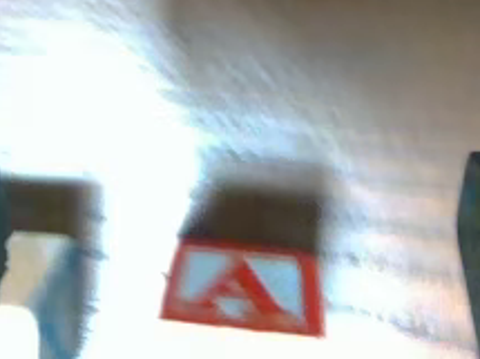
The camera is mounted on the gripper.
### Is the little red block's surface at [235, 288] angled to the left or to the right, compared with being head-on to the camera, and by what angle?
right by 4°

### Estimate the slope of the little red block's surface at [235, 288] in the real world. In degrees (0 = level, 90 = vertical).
86°

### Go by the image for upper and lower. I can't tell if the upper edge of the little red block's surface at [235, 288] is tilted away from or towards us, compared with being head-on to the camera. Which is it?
away

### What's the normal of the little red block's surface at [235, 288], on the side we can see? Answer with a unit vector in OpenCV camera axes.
[0.04, -0.90, -0.43]

